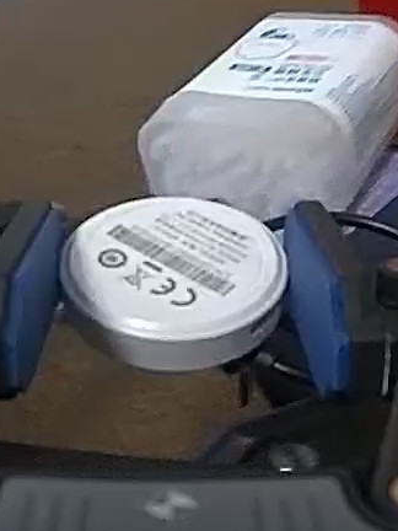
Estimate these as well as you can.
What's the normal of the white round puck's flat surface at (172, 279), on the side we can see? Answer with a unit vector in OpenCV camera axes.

x=0.01, y=-0.74, z=-0.67

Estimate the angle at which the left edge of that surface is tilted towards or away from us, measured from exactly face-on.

0 deg.

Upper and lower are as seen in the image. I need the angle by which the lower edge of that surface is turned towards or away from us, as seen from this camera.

47 deg towards us.

